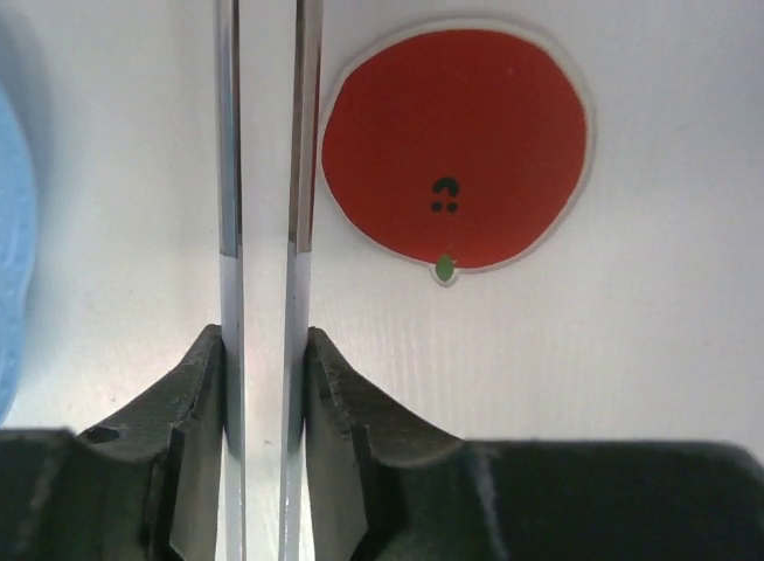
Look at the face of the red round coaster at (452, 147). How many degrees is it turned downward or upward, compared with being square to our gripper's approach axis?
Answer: 33° upward
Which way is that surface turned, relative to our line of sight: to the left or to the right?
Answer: To the right
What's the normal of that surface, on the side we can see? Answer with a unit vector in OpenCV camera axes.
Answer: (0.12, 0.30, -0.95)
